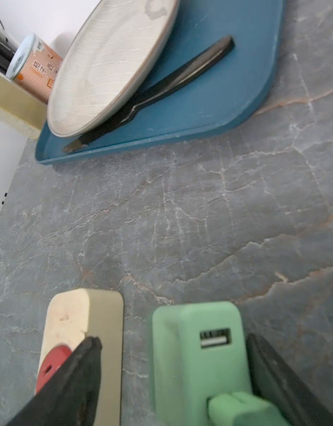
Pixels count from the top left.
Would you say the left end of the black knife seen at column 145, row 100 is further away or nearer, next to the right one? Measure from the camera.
further away
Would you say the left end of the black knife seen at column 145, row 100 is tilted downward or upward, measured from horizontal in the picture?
downward
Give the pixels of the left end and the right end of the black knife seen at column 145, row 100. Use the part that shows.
column 65, row 153 and column 233, row 42
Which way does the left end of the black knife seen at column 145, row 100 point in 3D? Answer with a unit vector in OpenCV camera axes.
x=-0.80, y=0.23, z=0.56
